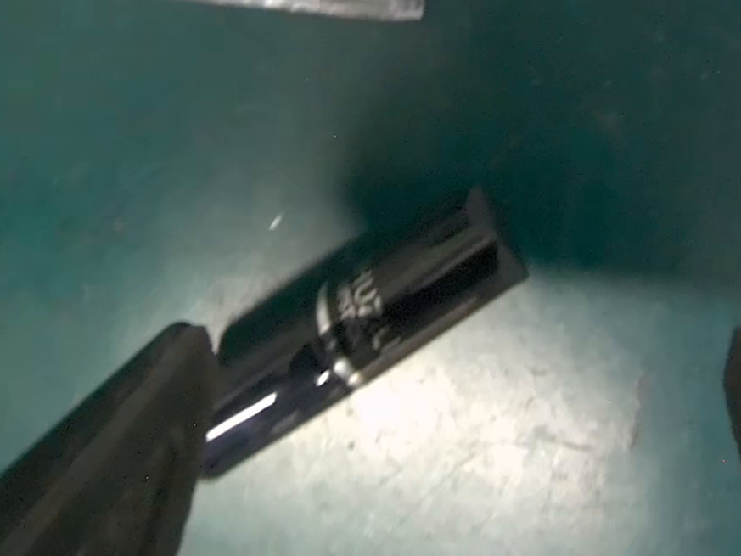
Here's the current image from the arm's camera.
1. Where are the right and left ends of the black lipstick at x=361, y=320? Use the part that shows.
x=506, y=232 and x=187, y=426
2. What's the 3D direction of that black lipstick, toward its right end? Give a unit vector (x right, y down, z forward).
(0.83, -0.43, -0.35)
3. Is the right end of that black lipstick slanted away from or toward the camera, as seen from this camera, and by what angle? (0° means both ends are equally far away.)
24 degrees toward.
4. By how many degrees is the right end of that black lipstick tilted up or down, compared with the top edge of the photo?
31 degrees up.
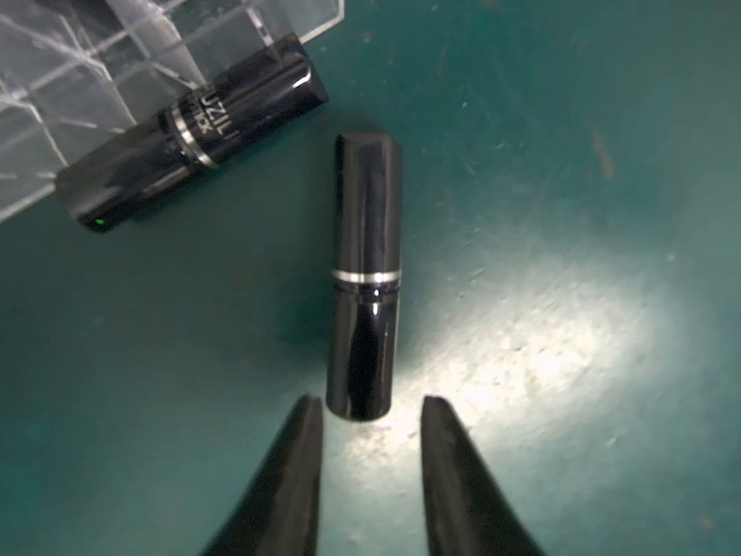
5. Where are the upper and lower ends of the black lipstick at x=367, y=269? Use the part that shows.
x=372, y=133 and x=361, y=421
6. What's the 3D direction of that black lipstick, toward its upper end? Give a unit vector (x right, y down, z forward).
(0.04, -0.97, -0.24)
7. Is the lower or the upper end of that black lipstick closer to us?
Upper.
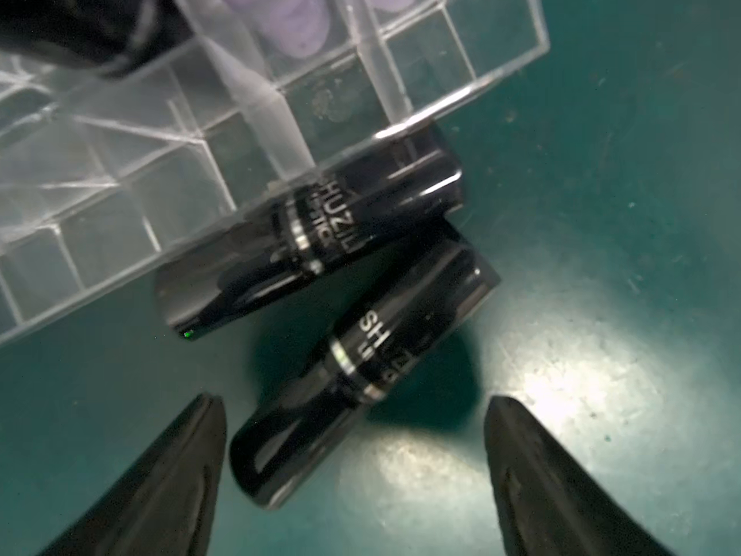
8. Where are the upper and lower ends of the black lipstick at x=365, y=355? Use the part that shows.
x=470, y=245 and x=240, y=486
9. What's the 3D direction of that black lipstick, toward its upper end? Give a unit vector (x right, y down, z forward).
(0.71, -0.69, -0.15)
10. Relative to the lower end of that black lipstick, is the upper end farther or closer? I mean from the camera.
Closer.
